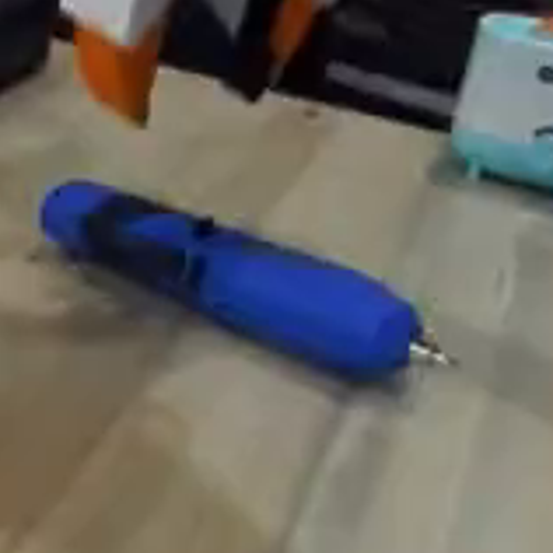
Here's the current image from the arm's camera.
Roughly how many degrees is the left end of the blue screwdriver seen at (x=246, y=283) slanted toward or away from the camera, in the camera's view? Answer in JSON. {"direction": "away", "degrees": 25}
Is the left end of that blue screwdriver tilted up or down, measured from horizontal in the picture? up
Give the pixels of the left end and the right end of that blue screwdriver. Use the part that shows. (x=44, y=199) and (x=447, y=367)
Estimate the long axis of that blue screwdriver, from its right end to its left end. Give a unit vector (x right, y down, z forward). (-0.85, -0.35, 0.40)
